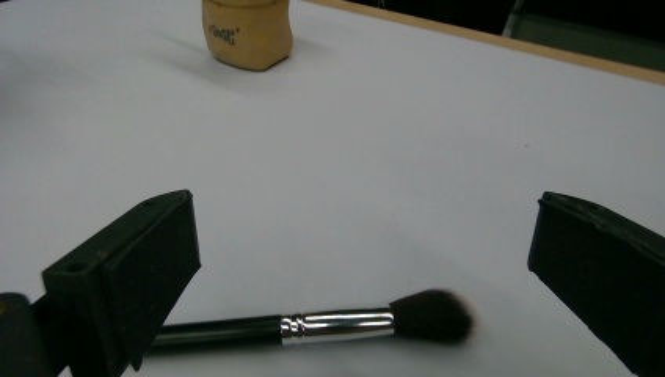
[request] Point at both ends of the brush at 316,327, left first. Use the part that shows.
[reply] 153,339 and 471,313
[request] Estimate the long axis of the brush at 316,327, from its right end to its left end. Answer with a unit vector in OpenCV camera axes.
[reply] (-1.00, 0.07, -0.03)
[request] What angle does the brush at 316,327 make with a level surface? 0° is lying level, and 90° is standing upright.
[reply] 3°
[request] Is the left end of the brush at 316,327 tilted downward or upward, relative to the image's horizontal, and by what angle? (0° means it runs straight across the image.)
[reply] 5° downward
